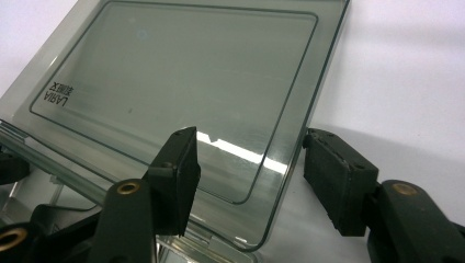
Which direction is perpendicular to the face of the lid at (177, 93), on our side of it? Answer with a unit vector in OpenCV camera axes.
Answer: [-0.33, -0.25, -0.91]
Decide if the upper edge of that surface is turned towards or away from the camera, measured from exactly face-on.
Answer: away
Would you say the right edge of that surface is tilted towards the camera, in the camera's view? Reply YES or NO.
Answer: YES
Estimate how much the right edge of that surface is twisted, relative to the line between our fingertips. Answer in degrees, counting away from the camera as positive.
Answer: -20
